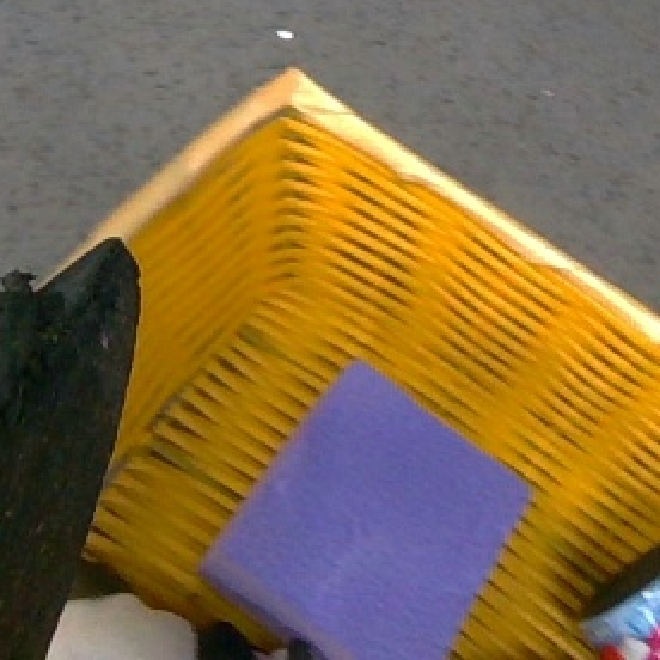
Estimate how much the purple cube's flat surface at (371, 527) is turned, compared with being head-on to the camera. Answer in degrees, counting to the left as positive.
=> -14
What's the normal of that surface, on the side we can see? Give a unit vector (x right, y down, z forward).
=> x=0.20, y=-0.28, z=-0.94
